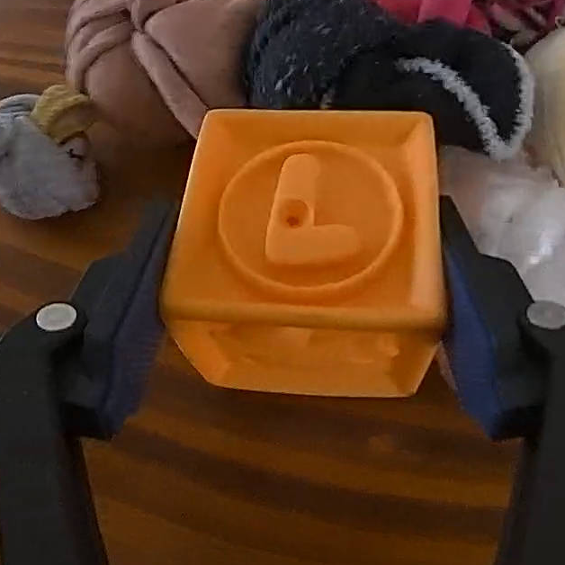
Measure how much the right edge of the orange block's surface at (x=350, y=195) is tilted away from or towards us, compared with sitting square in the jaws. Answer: Towards by 4°
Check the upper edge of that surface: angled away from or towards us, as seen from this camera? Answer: Away
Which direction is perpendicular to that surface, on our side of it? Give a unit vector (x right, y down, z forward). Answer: x=-0.09, y=-0.41, z=-0.91
